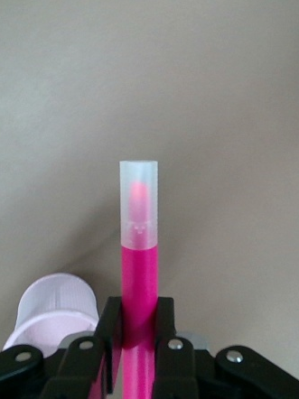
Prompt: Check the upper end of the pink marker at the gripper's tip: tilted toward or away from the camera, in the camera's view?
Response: Toward

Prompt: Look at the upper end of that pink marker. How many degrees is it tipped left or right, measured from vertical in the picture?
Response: 0°

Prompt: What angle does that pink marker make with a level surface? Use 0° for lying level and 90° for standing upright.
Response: 1°

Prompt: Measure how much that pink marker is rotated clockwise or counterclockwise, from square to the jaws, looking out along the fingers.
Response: 2° clockwise

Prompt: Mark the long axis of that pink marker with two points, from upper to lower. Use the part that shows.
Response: x=140, y=161 and x=139, y=398

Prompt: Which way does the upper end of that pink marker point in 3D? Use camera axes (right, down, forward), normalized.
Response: x=0.00, y=-0.99, z=-0.14

